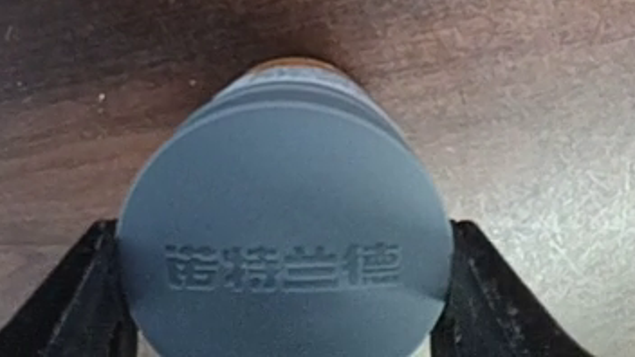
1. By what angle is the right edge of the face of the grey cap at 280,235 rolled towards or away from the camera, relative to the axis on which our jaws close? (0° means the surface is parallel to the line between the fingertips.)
2 degrees towards
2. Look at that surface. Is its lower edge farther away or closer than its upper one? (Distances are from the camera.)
farther away
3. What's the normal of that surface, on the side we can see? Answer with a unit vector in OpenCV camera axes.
[0.02, 0.28, -0.96]
